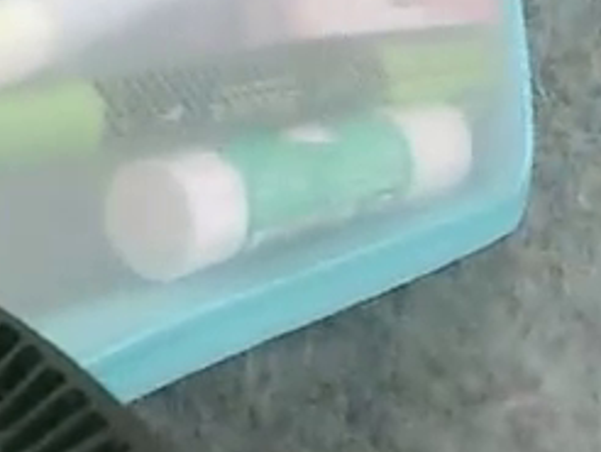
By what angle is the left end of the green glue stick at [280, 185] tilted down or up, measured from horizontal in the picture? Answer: Down by 15 degrees
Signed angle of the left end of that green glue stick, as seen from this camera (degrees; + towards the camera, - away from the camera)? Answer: 38
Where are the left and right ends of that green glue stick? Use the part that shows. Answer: [106, 231] and [472, 135]
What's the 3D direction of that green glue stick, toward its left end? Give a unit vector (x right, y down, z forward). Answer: x=-0.76, y=0.23, z=-0.61
